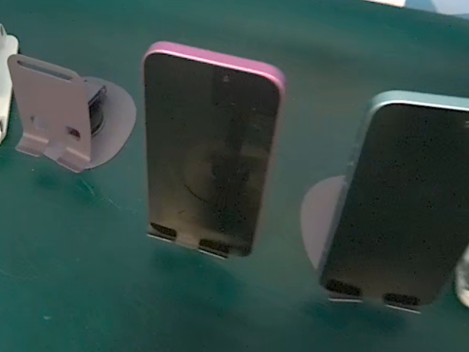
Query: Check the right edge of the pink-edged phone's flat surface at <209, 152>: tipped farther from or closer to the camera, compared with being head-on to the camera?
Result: Closer to the camera.
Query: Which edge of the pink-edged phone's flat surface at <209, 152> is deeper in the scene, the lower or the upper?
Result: The lower edge.
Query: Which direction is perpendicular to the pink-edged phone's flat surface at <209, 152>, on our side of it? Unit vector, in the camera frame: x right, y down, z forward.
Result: x=-0.23, y=0.74, z=-0.64
